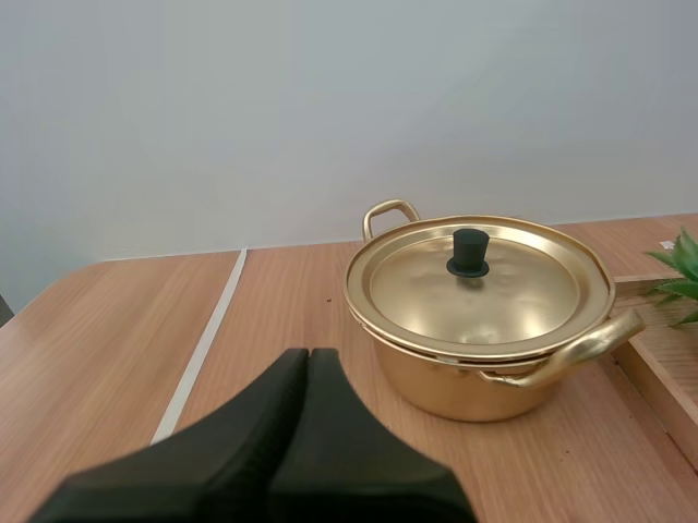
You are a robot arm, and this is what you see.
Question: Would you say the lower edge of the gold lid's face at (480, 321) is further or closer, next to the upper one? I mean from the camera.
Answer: Closer.

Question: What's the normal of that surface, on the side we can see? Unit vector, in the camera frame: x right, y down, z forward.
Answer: x=-0.12, y=-0.85, z=-0.51

